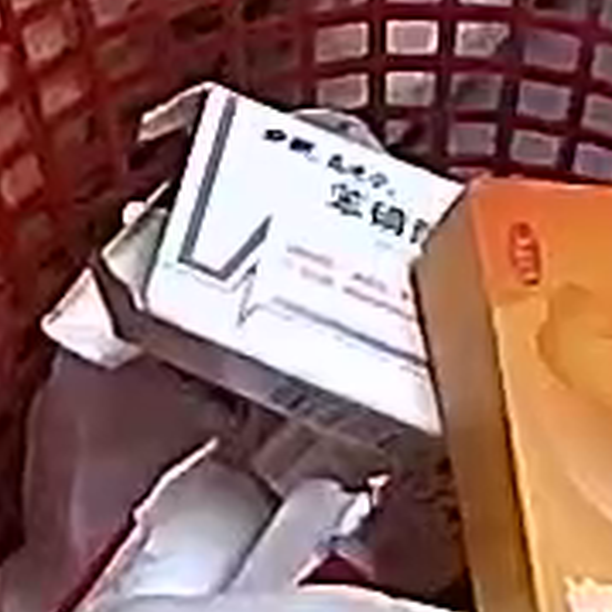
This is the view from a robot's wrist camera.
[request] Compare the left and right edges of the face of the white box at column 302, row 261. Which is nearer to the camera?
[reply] Left.
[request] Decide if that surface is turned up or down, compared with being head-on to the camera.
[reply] Up.
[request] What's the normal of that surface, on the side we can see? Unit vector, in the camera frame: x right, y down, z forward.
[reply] x=0.40, y=-0.55, z=-0.74
